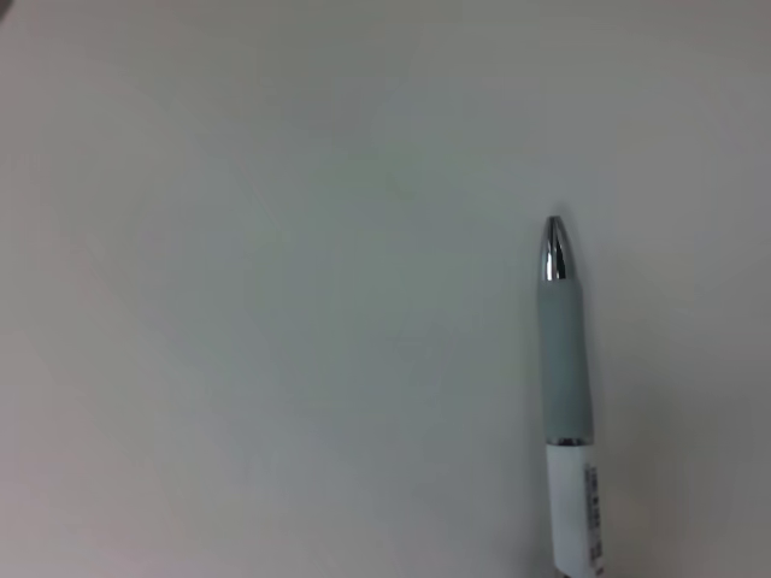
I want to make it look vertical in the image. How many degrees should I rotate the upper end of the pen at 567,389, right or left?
Turn it right by 4 degrees.

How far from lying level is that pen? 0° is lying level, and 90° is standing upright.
6 degrees.

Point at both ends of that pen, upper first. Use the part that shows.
556,215 and 580,577

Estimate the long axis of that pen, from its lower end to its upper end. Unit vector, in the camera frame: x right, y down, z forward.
(-0.03, -0.99, 0.15)

